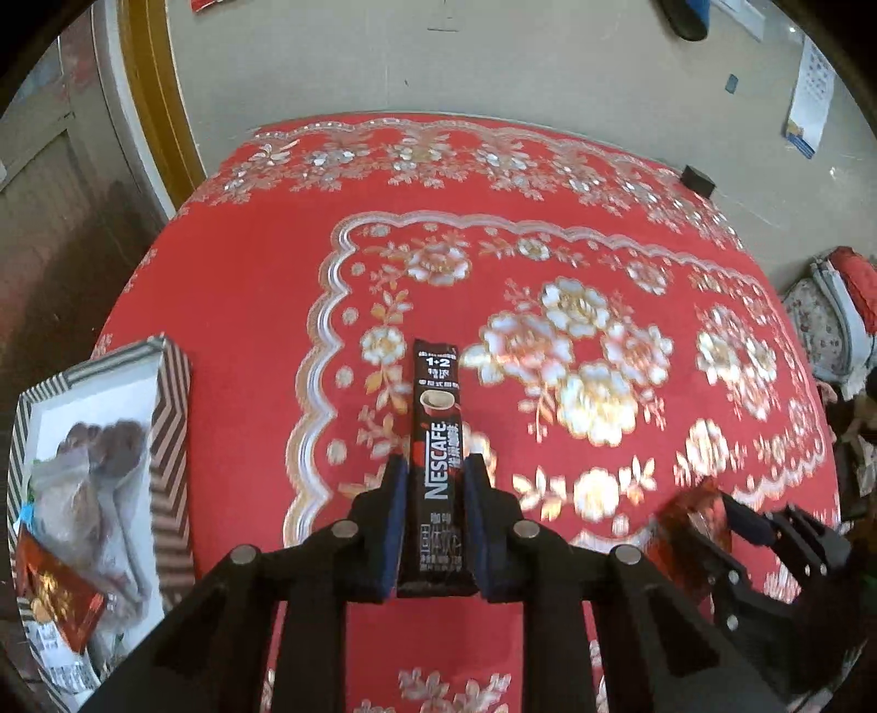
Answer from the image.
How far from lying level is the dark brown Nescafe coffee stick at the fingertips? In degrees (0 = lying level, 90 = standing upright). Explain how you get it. Ends: upper [437, 339]; lower [434, 598]
Axis, lower to upper (right, down, forward): x=0.00, y=-0.73, z=0.68
Up: x=0.08, y=-0.52, z=-0.85
Result: 12 degrees
